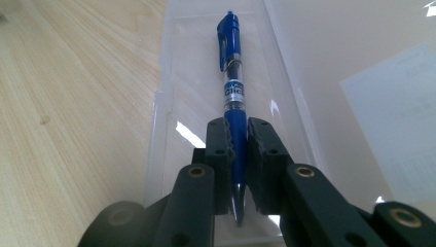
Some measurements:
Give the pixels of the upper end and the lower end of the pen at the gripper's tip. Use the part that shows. (227, 11) and (242, 225)
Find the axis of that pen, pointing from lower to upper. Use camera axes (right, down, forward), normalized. x=-0.02, y=-0.85, z=0.52
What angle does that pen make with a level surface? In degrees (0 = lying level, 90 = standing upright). 1°
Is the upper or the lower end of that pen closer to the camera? Lower
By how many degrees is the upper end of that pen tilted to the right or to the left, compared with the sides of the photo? Left by 4°
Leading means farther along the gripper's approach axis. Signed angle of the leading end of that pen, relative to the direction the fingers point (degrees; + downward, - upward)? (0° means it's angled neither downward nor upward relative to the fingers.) -40
